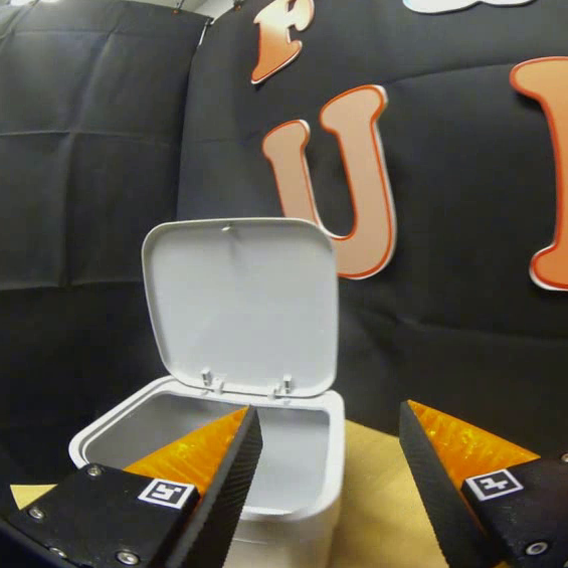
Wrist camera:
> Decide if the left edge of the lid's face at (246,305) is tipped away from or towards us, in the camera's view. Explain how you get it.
Normal (right, down, forward): [-0.13, 0.30, -0.94]
Result: Away
